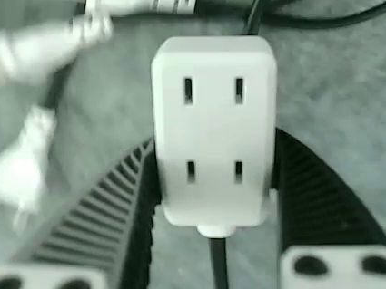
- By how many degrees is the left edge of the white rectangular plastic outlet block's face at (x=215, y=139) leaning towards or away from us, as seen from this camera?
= 3 deg away
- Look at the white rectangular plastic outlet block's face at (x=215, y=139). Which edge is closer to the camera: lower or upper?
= Upper
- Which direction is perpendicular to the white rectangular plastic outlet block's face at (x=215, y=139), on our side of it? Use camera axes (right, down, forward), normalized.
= [-0.09, 0.49, -0.87]
